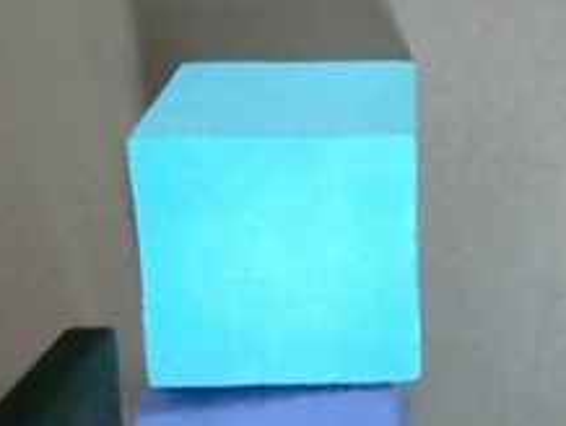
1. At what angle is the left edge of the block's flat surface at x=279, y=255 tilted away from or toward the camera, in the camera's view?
away by 7°
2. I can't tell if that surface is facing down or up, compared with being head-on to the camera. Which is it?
down
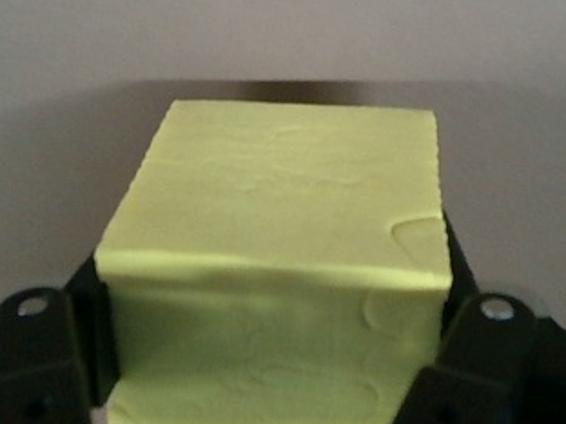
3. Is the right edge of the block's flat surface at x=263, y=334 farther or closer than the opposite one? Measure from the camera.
closer
